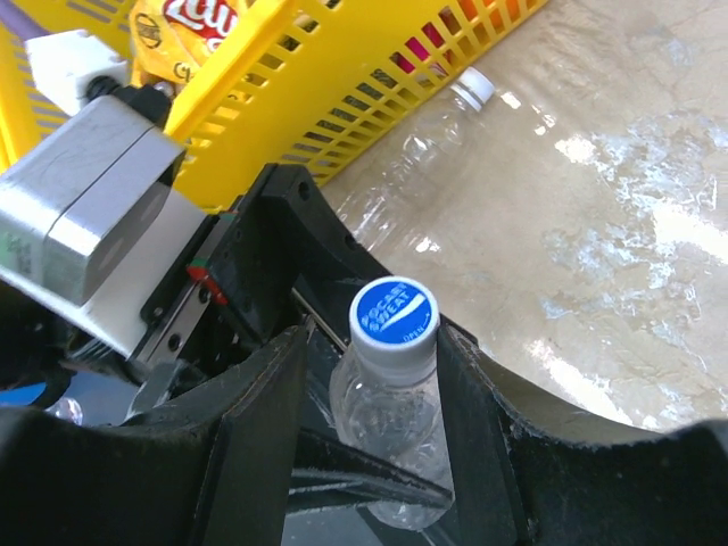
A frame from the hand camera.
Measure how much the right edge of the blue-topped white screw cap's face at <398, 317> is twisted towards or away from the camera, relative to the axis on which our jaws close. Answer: 7° towards.
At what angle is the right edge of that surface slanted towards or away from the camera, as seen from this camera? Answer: 5° towards.
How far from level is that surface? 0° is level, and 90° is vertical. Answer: 43°.
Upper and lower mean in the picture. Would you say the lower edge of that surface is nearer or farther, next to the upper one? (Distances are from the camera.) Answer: Nearer.
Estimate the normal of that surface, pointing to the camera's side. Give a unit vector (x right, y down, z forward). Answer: (-0.13, -0.61, -0.78)
